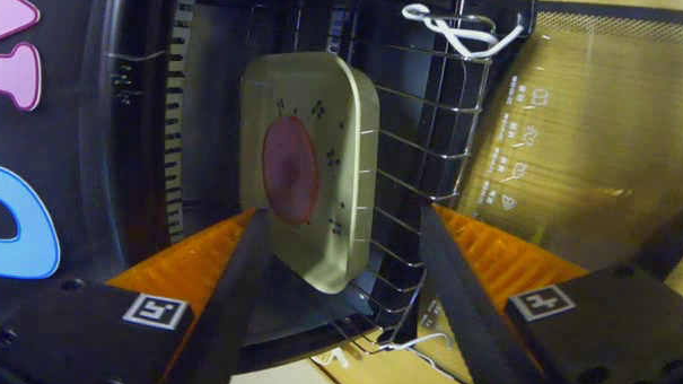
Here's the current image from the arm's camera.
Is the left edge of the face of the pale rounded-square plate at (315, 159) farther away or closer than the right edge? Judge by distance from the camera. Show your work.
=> Normal (right, down, forward): [-0.79, 0.19, -0.58]
Result: farther away
